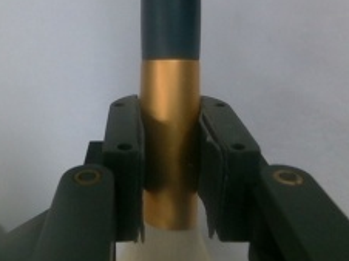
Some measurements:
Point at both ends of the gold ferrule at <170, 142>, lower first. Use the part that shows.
<170, 229> and <170, 60>
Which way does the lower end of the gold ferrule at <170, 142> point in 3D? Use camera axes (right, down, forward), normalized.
(-0.01, 0.95, 0.30)
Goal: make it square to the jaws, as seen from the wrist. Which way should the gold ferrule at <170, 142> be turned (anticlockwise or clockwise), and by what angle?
turn it 2° clockwise
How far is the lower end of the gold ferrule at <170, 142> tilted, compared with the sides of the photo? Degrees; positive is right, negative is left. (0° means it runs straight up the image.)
0
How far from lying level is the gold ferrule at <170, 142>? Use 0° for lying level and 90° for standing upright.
28°
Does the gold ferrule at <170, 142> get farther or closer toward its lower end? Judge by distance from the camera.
farther
